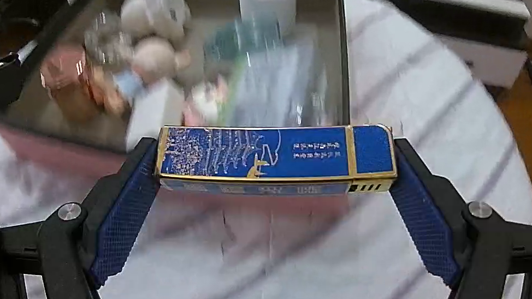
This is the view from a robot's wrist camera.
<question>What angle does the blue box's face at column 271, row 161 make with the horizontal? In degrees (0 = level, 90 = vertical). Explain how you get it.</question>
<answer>Normal (right, down, forward): (-0.10, -0.46, -0.88)
Up: (-0.05, -0.54, -0.84)
Result: 6°.</answer>
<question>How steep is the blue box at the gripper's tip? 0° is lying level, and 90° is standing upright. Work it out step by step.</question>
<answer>Ends: right column 397, row 159; left column 155, row 156
Axis, left to right (right, down, forward): (0.99, 0.02, -0.12)
Up: (-0.05, -0.54, -0.84)
Result: 2°.</answer>
